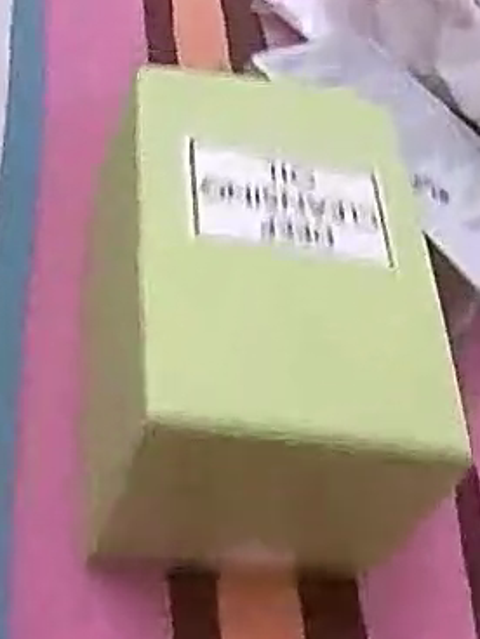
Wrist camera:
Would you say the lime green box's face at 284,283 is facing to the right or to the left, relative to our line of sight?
To the right.
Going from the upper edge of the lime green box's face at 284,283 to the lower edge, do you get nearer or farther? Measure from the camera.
Nearer.
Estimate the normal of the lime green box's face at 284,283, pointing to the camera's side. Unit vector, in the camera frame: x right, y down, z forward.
(0.29, -0.60, -0.75)
